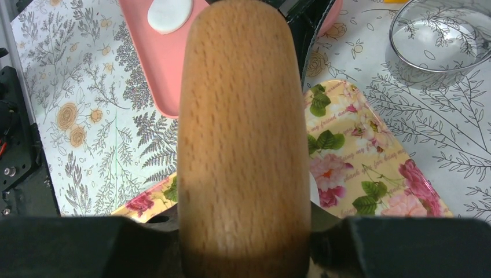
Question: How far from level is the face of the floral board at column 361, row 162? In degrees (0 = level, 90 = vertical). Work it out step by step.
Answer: Normal (right, down, forward): (-0.31, -0.20, -0.93)
Up: (-0.34, -0.20, -0.92)
Result: 2°.

